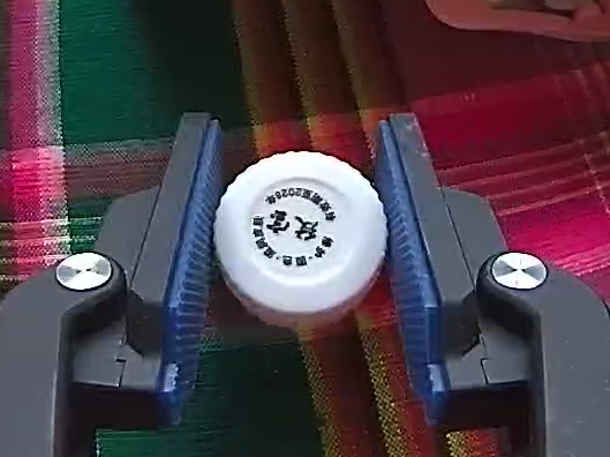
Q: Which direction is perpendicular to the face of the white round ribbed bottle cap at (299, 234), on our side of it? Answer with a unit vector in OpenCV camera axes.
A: x=0.07, y=-0.18, z=-0.98
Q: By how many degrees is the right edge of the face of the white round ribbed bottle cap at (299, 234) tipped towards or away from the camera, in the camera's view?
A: 3° away.
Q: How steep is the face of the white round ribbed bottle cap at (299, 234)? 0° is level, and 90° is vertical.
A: 5°.
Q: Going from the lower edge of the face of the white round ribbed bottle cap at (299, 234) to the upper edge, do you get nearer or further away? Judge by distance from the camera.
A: Further away.
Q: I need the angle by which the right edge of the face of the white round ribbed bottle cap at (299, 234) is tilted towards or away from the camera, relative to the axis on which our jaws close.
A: 2° away.
